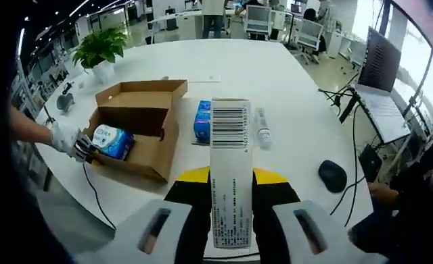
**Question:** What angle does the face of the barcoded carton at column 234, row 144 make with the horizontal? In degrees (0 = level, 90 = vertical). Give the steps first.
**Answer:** Normal (right, down, forward): [-0.03, -0.11, -0.99]
Up: [-0.05, -0.60, -0.80]
Result: 30°

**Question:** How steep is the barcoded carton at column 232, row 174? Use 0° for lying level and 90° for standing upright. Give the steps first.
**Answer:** Ends: upper column 227, row 98; lower column 236, row 248
Axis, lower to upper (right, down, forward): [-0.03, -0.99, 0.16]
Up: [-0.05, -0.60, -0.80]
Result: 28°

